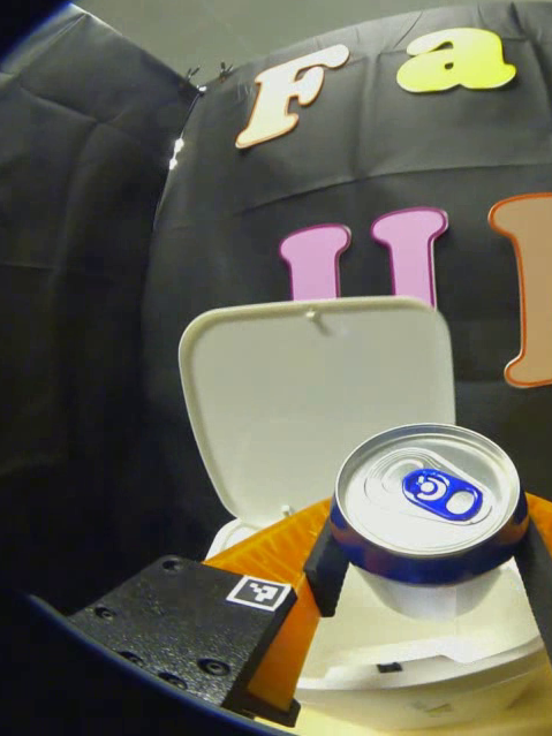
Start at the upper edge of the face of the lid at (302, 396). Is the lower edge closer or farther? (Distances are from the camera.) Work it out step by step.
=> Normal (right, down, forward): [-0.09, 0.24, -0.97]
Result: Farther.
